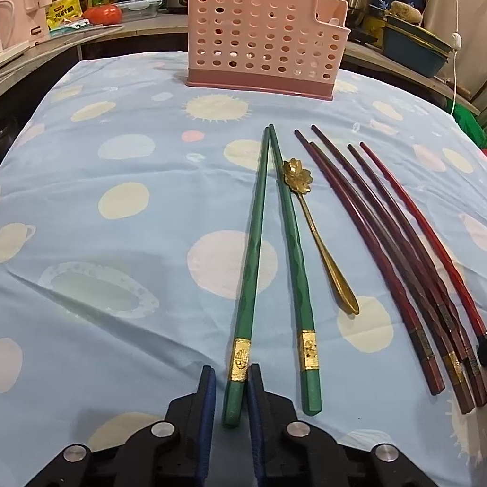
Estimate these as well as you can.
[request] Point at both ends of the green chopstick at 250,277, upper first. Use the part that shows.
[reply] 266,128 and 230,427
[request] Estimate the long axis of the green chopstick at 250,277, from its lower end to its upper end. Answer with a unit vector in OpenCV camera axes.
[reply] [0.11, -0.76, 0.64]
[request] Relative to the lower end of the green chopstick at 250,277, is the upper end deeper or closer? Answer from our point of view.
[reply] Deeper.
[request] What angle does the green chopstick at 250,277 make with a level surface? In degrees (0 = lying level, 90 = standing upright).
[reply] 1 deg.
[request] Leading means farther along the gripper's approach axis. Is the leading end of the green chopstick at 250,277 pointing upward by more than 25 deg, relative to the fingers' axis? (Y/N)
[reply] Y
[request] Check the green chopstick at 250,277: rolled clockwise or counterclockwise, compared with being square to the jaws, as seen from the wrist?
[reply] CW.
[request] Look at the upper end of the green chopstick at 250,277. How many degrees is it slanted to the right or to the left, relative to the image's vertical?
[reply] 7 deg right.
